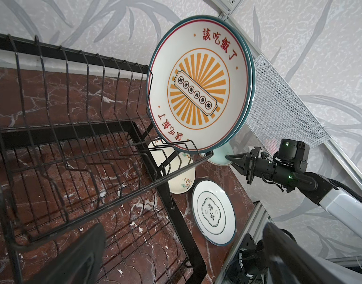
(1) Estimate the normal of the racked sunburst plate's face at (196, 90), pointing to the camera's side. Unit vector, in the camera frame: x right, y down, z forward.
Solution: (-0.59, 0.15, -0.79)
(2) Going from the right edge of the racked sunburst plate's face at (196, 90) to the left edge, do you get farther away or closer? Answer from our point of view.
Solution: farther away
